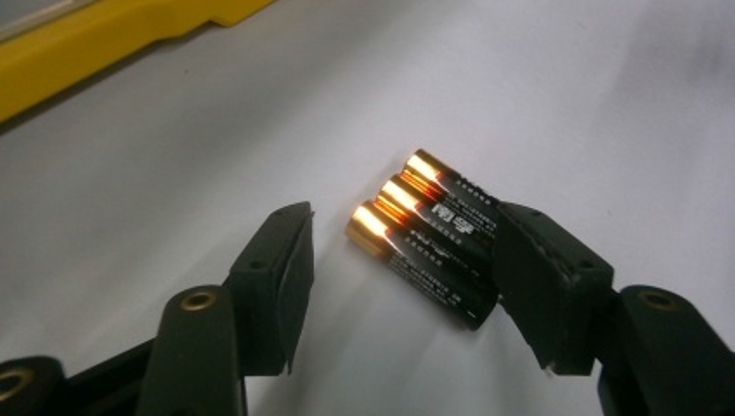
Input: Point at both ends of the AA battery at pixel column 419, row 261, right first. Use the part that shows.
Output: column 489, row 314 and column 354, row 212
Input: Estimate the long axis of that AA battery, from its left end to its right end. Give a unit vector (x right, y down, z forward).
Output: (0.78, 0.58, -0.21)
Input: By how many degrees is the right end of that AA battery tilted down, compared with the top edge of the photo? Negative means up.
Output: 37
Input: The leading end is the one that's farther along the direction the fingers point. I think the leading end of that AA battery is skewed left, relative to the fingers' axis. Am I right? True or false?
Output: True
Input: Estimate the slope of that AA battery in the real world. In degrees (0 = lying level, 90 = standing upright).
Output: 0 degrees
